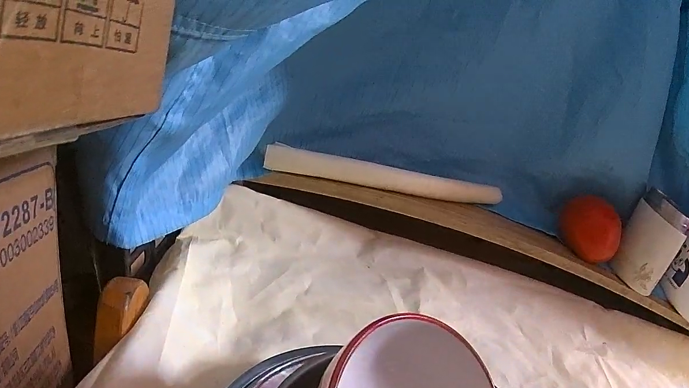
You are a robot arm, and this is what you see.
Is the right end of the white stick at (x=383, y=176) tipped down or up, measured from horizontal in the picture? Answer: down
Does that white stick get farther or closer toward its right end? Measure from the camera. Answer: farther
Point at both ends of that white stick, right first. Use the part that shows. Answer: (x=500, y=205) and (x=264, y=160)
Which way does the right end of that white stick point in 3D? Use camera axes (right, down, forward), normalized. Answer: (0.95, 0.13, 0.27)
